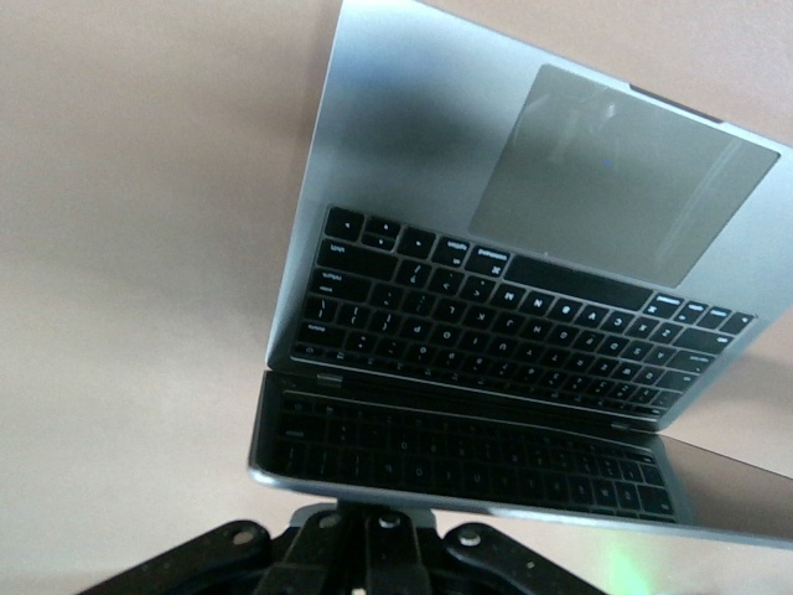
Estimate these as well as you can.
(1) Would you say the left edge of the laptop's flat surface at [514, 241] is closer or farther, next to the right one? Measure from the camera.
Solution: Closer
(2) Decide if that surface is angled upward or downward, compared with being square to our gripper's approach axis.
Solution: Down
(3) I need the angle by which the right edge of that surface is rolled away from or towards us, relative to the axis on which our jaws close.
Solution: Away by 4 degrees
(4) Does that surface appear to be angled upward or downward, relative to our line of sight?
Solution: Down
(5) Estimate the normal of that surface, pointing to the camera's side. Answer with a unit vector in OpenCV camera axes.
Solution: [0.07, 0.60, -0.80]
